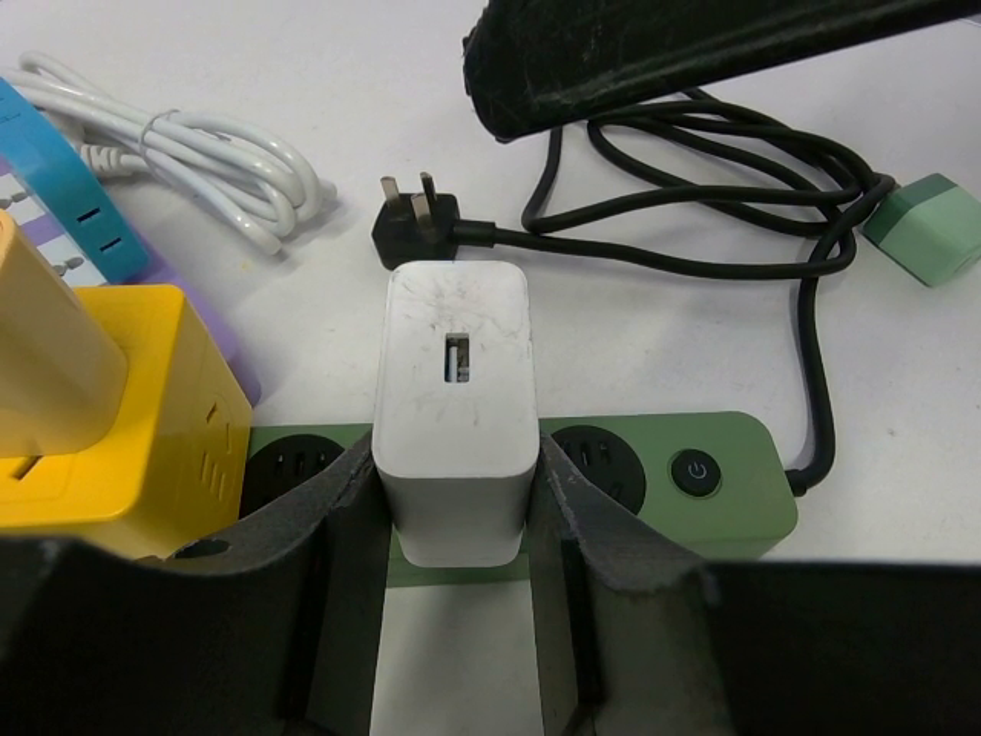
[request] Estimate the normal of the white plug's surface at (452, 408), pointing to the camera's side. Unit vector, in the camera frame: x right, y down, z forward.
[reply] x=0.05, y=-0.57, z=-0.82
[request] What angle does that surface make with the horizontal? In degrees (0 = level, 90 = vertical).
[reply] 1 deg
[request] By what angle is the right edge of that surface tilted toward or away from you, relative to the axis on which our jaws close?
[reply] 3 deg away from me
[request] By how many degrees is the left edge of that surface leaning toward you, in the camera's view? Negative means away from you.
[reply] 0
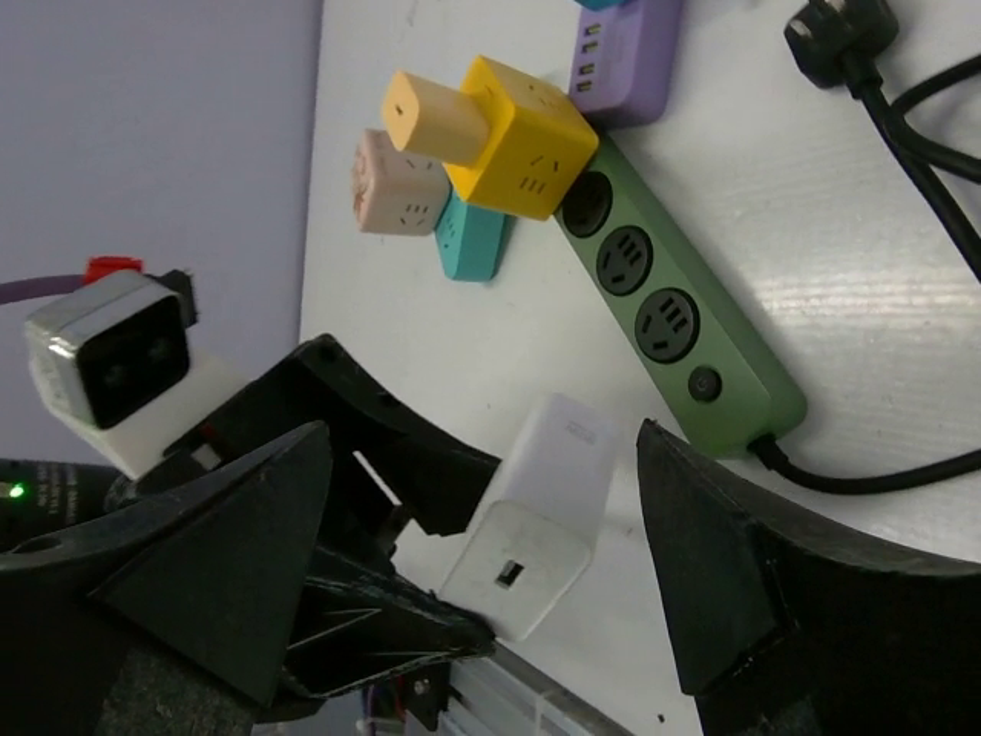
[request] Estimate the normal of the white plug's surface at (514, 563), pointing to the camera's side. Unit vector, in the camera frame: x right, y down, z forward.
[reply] x=-0.23, y=0.42, z=-0.88
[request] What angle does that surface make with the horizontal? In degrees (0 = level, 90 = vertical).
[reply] 47 deg
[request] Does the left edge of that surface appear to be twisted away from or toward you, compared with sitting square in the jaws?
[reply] Away from me
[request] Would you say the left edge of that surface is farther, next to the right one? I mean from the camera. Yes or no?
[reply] Yes
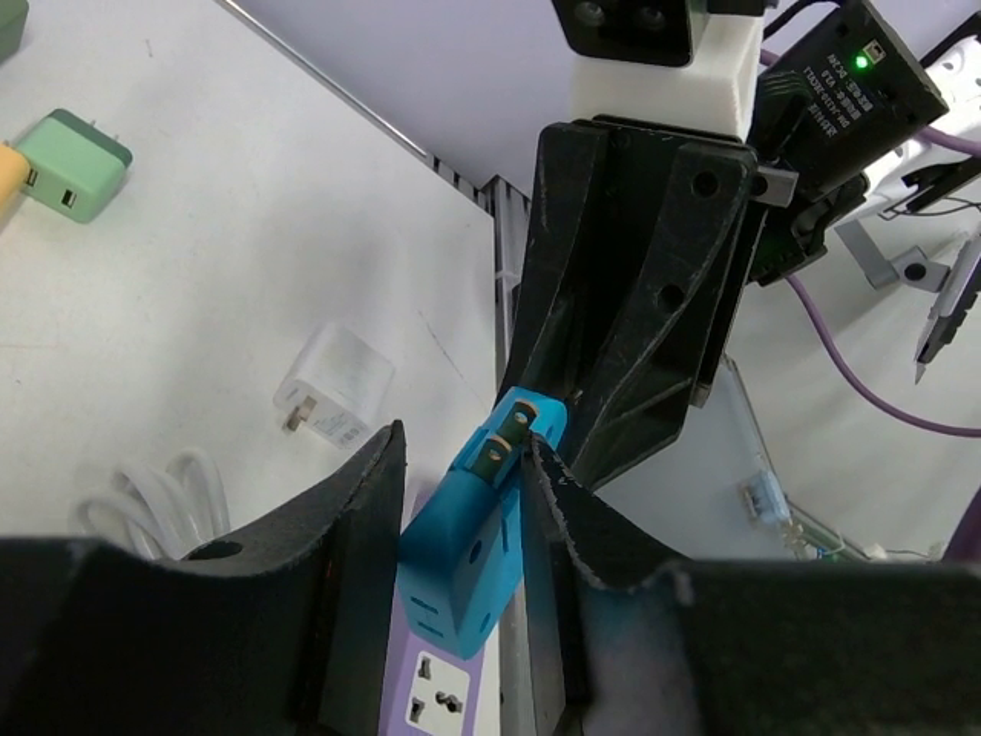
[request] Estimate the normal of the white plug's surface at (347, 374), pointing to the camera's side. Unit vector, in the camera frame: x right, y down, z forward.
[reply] x=0.68, y=-0.48, z=-0.55
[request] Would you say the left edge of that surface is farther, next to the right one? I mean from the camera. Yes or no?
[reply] No
